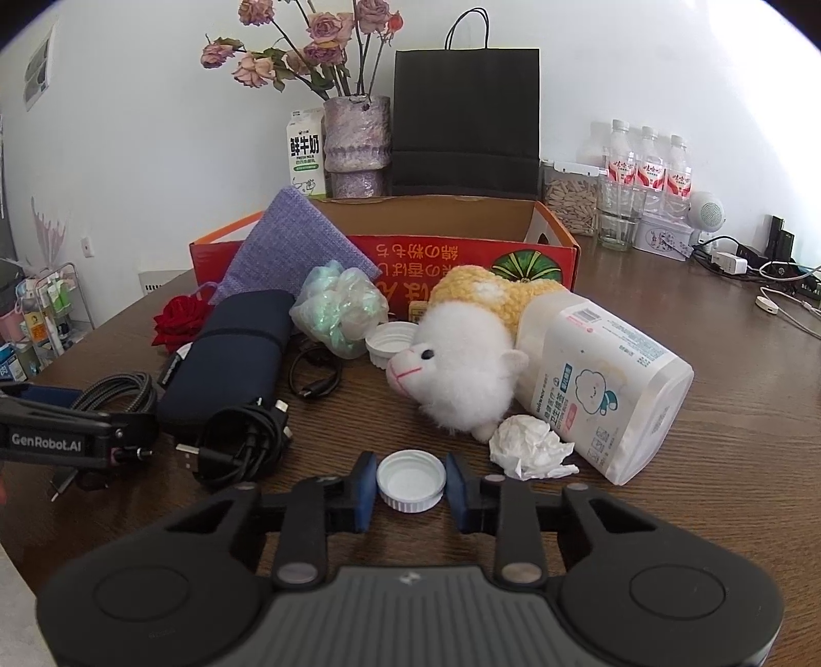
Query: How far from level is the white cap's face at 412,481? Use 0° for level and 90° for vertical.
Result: 36°.
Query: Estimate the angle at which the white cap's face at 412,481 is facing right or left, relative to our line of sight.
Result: 0°.
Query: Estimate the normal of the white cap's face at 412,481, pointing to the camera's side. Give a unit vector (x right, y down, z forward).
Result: [0.00, -0.43, -0.90]
